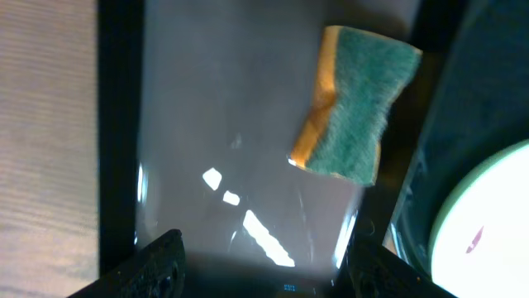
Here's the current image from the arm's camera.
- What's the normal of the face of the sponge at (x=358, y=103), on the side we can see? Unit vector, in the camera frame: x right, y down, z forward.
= x=-0.06, y=0.29, z=-0.96
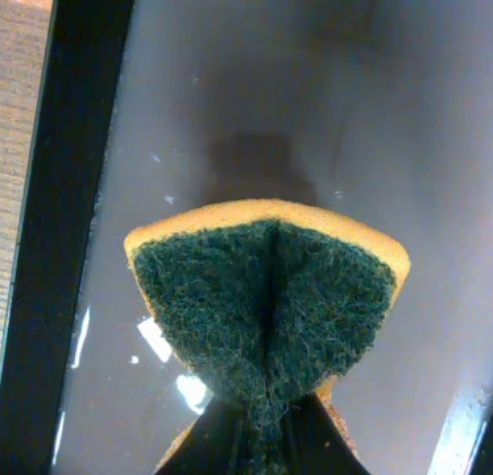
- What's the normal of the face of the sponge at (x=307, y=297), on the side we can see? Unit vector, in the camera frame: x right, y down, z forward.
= x=-0.08, y=-0.15, z=-0.99
